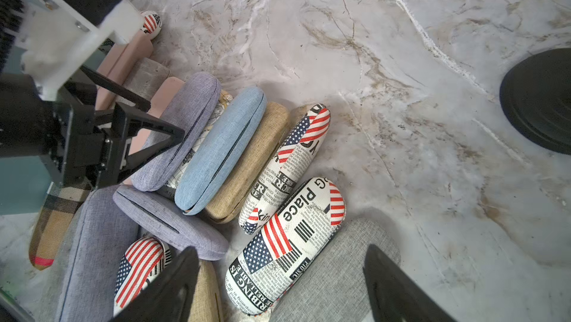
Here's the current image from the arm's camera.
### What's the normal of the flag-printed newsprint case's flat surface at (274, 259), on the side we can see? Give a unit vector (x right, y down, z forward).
(-0.08, -0.06, -0.99)

